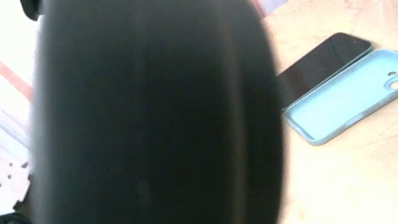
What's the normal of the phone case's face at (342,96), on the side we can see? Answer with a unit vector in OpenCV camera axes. x=-0.49, y=-0.64, z=-0.59
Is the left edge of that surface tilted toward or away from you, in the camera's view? Away.
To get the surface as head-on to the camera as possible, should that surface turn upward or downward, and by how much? Turn it down by 43°.
